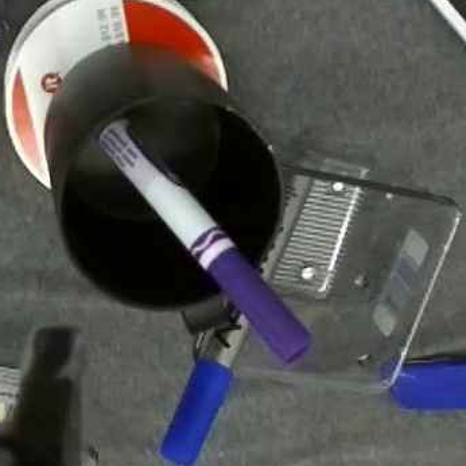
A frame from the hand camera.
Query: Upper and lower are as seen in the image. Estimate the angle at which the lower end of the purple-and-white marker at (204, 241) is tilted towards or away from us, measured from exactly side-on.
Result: Towards by 22 degrees
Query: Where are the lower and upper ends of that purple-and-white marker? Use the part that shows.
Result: (304, 354) and (105, 127)
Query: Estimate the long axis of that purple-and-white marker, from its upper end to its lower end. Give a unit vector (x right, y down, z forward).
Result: (0.62, 0.70, -0.36)
